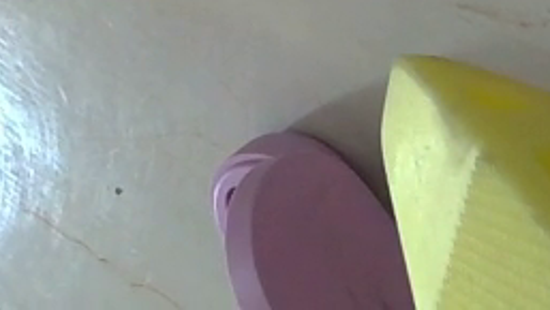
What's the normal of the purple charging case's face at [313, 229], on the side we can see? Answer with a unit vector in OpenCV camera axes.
[0.51, -0.22, -0.83]

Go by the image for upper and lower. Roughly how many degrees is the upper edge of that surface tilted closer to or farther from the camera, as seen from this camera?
11° farther from the camera

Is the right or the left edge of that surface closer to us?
the left edge

